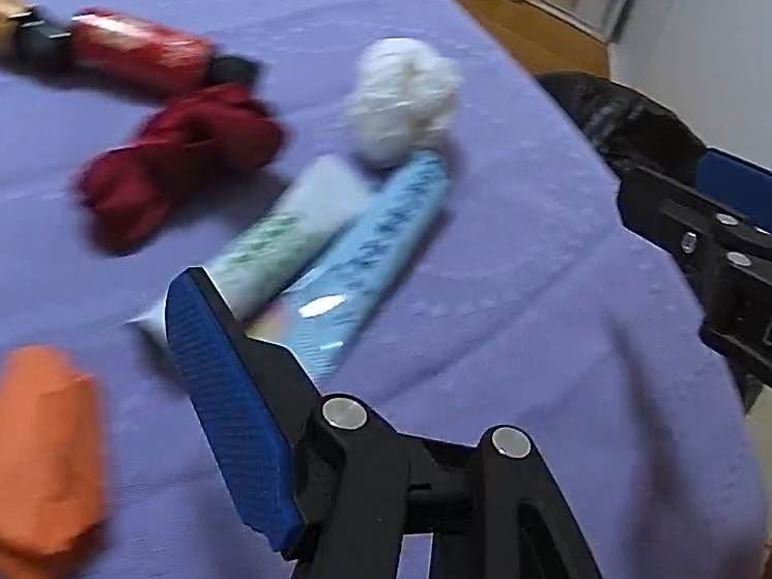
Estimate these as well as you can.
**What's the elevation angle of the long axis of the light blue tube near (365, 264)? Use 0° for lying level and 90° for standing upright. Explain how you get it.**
Ends: lower (282, 365); upper (440, 156)
Axis, upper to lower (right, down, forward): (-0.53, 0.69, -0.50)
Up: (0.36, -0.53, -0.76)
Result: 10 deg.

